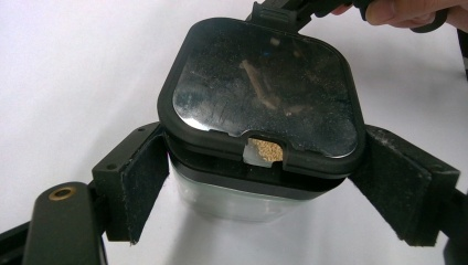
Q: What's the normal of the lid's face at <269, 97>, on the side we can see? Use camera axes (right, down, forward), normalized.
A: (0.16, -0.48, -0.86)
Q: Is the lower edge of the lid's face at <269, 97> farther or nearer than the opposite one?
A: Nearer.
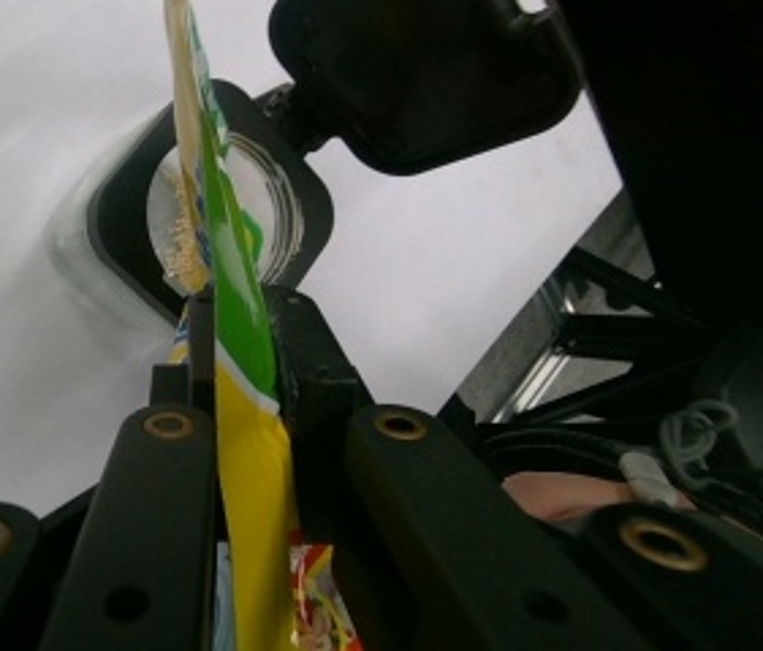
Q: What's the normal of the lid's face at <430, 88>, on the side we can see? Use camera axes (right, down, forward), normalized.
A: (-0.40, 0.74, -0.54)
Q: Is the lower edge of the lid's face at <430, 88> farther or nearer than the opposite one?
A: Farther.
